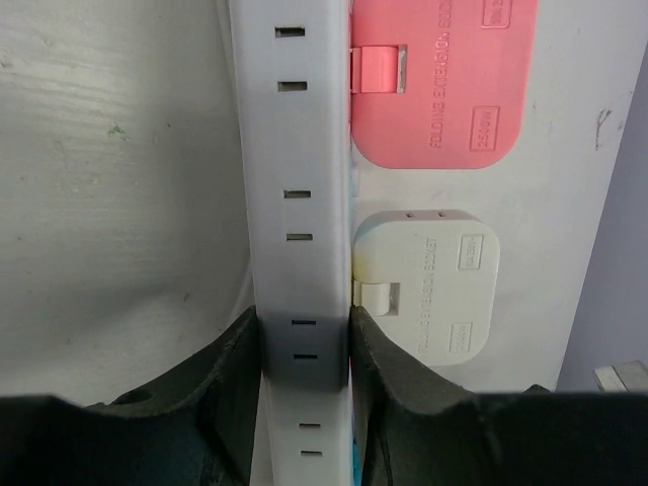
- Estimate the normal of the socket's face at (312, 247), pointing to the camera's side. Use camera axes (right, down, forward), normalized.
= x=0.00, y=0.27, z=-0.96
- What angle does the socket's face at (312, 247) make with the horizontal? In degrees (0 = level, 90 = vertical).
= 39°
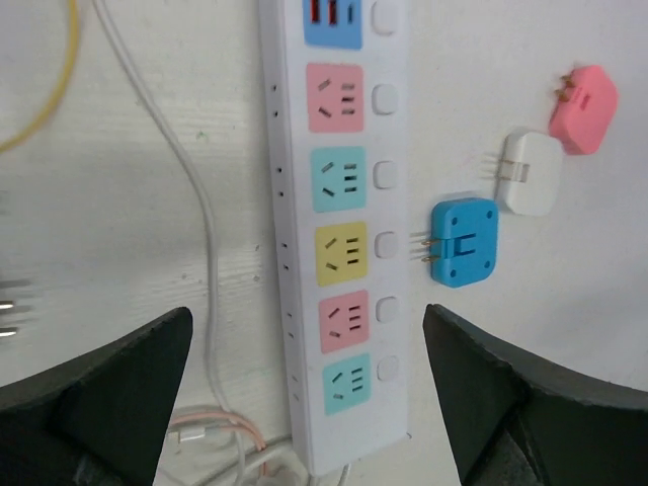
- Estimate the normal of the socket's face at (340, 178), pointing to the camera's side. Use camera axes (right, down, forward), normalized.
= x=0.46, y=0.18, z=-0.87
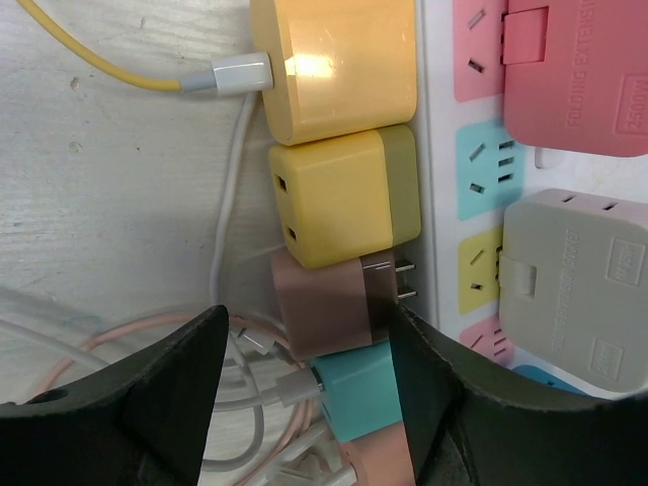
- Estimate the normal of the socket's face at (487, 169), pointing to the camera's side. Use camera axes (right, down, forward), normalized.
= x=0.36, y=0.33, z=-0.88
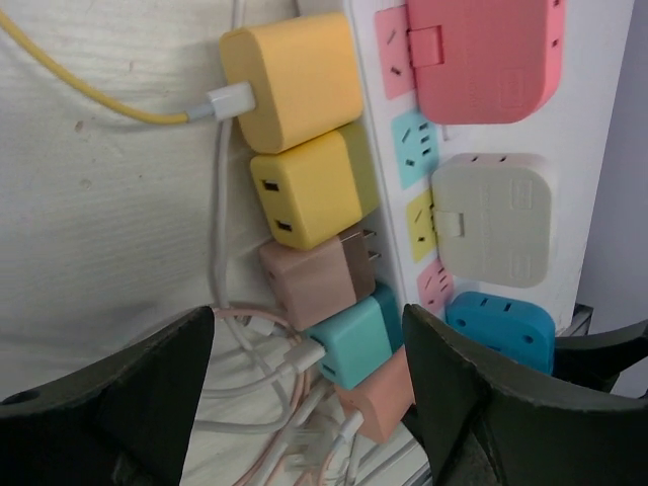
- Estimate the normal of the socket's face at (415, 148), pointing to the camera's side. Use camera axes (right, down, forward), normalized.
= x=0.64, y=0.21, z=-0.74
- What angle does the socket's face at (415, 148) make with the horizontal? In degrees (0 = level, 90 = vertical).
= 1°
